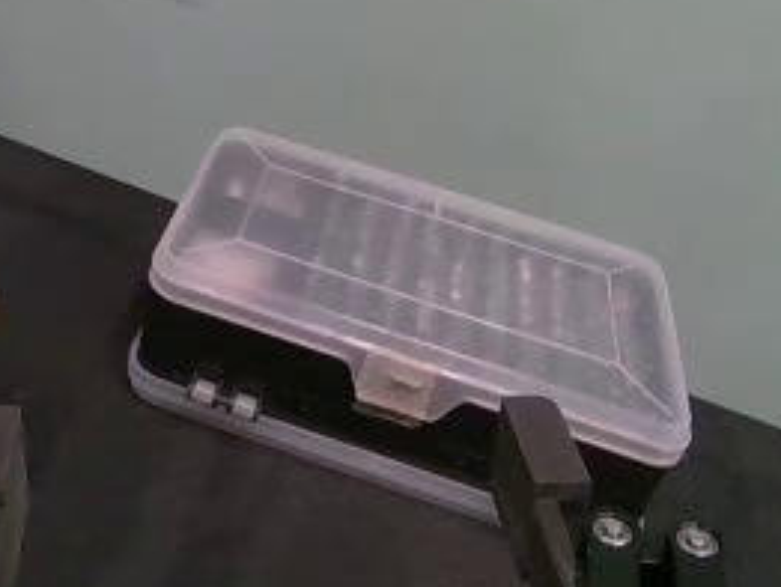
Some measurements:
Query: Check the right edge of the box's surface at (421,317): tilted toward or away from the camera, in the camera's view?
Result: Away from the camera.
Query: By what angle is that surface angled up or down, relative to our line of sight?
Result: Up by 49 deg.
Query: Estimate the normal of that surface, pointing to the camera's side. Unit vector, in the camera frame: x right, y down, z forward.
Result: (0.30, -0.73, -0.61)
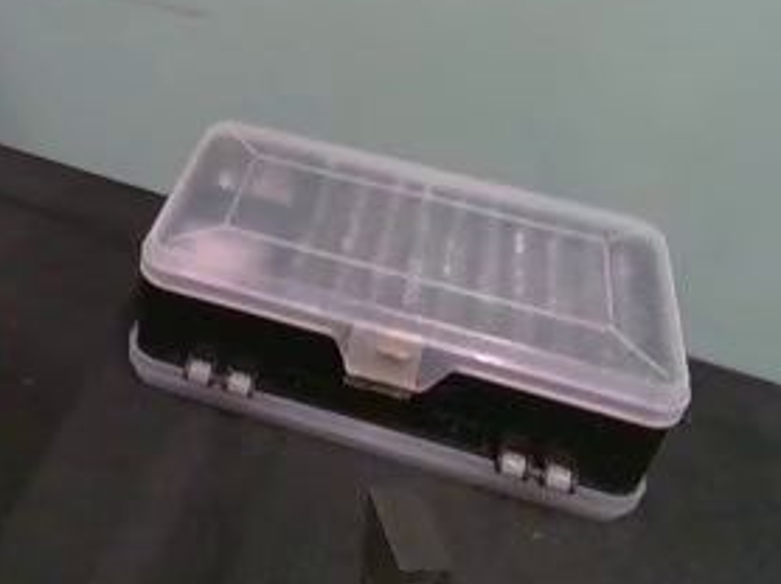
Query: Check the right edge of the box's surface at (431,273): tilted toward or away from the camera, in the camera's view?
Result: Away from the camera.
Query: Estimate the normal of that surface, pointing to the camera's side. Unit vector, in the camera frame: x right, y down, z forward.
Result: (0.24, -0.74, -0.62)
